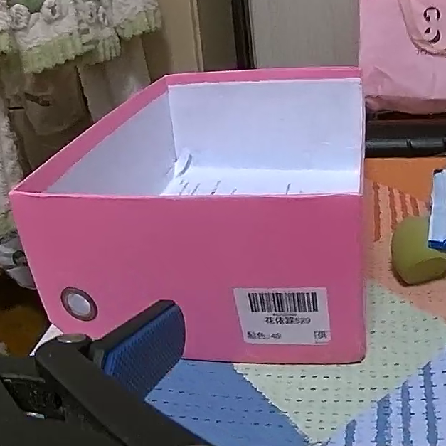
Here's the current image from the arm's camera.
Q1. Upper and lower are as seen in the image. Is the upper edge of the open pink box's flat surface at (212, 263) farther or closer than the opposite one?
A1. Closer

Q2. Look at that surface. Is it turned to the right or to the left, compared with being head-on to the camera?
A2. Left

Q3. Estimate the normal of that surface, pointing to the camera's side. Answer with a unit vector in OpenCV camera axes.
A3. [-0.24, 0.48, -0.84]

